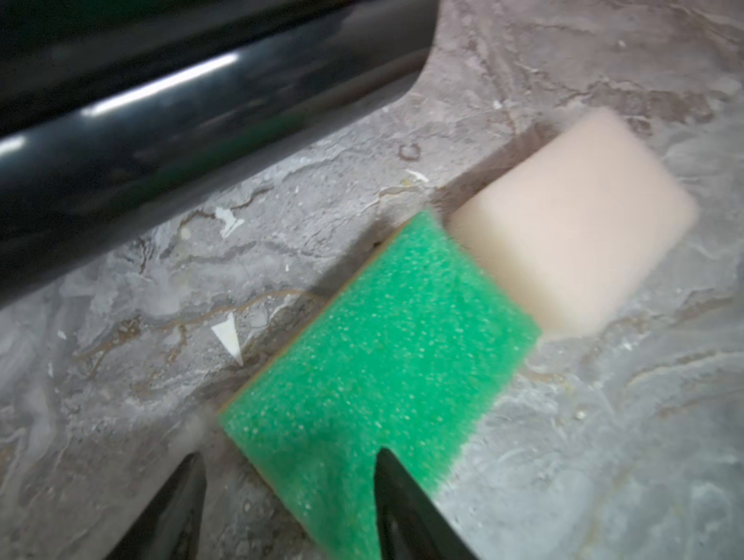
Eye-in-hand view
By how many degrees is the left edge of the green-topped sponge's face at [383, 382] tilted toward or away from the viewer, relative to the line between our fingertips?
9 deg toward the viewer
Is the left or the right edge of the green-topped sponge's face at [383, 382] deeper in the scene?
The right edge
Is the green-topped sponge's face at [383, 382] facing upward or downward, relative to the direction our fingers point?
Upward
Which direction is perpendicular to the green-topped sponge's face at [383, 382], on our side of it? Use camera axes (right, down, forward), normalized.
[0.39, -0.30, -0.87]
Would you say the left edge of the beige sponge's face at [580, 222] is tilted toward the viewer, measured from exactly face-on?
Yes
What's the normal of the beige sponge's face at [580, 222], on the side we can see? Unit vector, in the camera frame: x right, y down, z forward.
[0.37, -0.30, -0.88]
